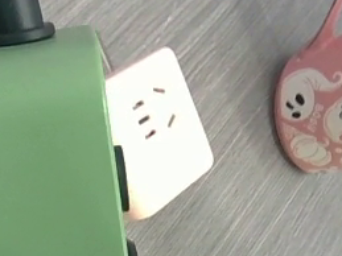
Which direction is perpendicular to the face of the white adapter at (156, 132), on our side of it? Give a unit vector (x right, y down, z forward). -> [0.68, -0.17, -0.72]
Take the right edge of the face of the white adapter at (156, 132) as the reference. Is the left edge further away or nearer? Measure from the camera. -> nearer
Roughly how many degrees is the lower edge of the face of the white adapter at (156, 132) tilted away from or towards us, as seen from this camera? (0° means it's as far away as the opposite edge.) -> towards by 13°
